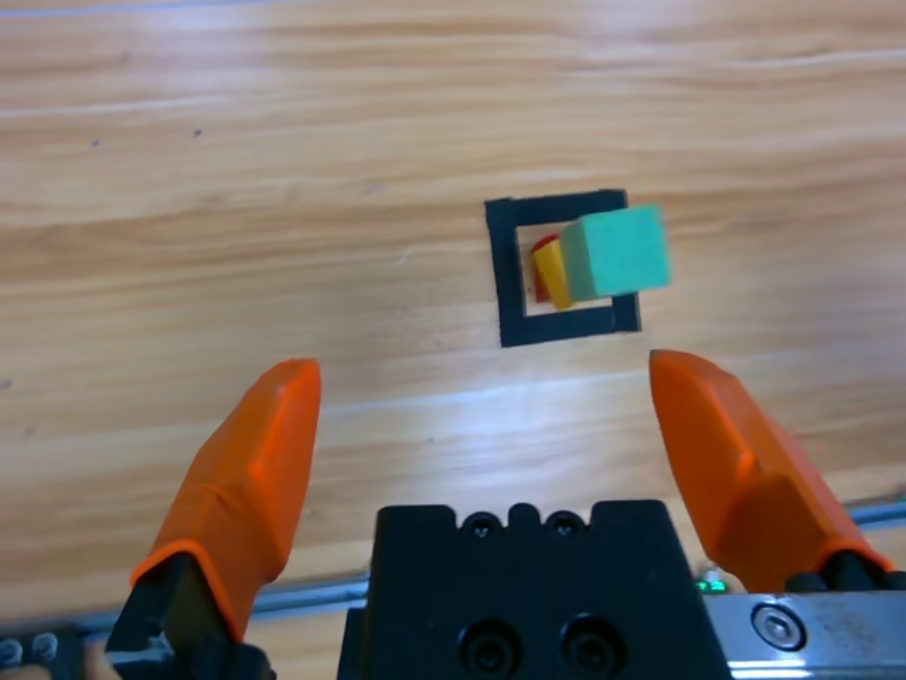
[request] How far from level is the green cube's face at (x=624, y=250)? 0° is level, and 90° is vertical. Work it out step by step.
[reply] Normal (right, down, forward): (0.11, -0.03, -0.99)
Up: (0.09, -0.04, -1.00)
Result: 2 degrees
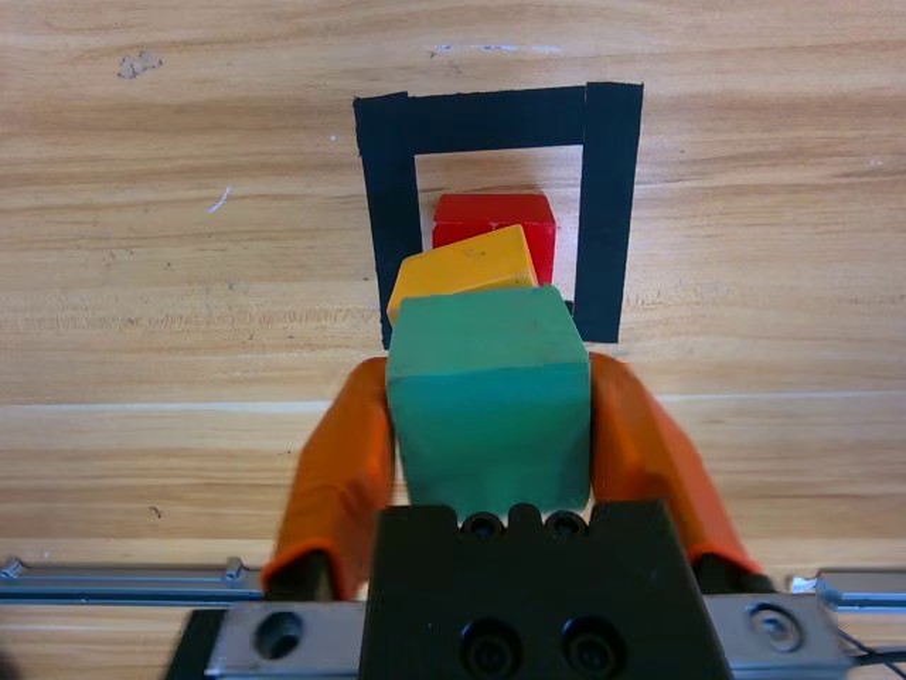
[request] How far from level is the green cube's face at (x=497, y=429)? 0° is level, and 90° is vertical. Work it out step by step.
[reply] Normal (right, down, forward): (0.00, 0.39, -0.92)
Up: (-0.05, 0.46, -0.88)
Result: 6 degrees
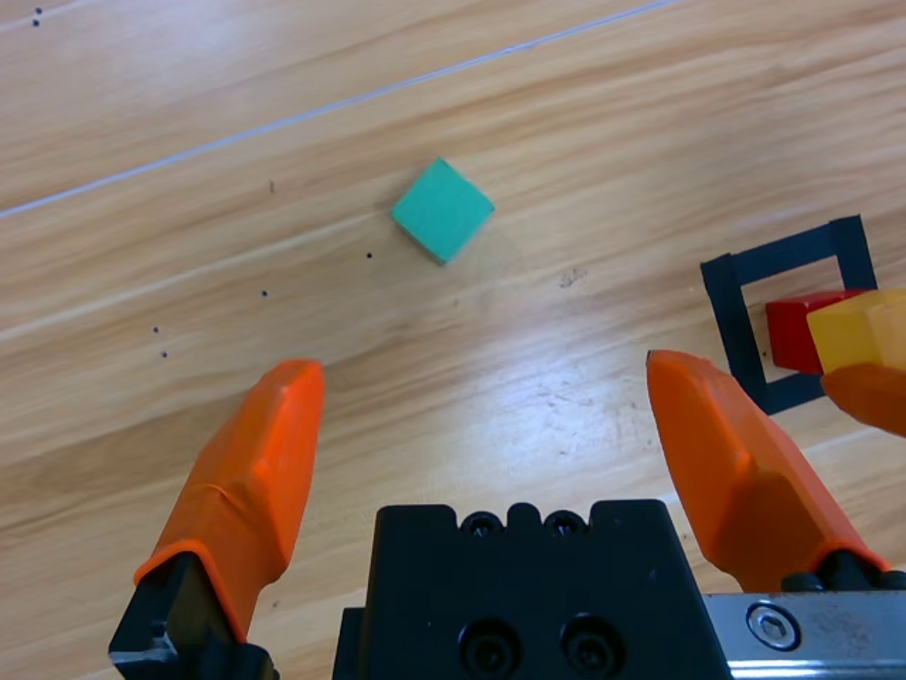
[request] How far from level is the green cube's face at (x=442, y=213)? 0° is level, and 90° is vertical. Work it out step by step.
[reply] Normal (right, down, forward): (0.01, 0.07, -1.00)
Up: (0.02, 0.06, -1.00)
Result: 1 degree
